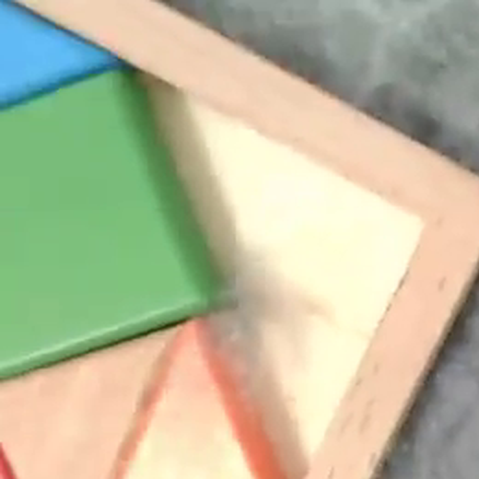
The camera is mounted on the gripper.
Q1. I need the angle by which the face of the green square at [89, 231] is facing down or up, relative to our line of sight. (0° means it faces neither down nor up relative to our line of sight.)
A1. 5 degrees up

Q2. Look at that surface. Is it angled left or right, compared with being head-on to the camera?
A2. left

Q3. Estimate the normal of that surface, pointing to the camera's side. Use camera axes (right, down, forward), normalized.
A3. [-0.38, -0.08, -0.92]

